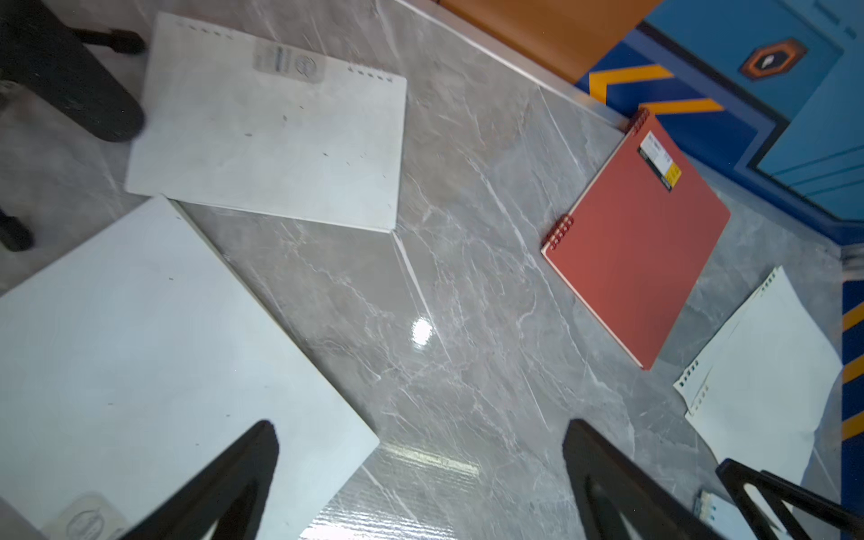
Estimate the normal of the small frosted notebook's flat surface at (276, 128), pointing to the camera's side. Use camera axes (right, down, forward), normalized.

[0.29, -0.12, -0.95]

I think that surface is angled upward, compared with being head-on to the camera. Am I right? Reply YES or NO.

YES

